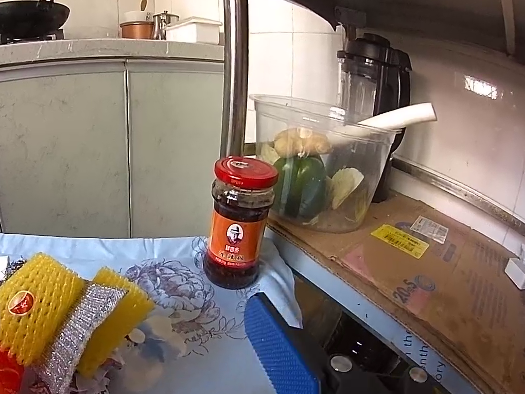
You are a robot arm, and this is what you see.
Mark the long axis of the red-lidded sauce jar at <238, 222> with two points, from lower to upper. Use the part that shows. <227, 288> and <246, 156>
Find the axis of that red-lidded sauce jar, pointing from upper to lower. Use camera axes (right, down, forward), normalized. (-0.14, 0.91, 0.39)
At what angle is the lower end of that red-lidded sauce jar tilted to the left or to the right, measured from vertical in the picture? 8 deg left.
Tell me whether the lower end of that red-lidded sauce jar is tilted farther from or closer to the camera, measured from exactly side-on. Farther.
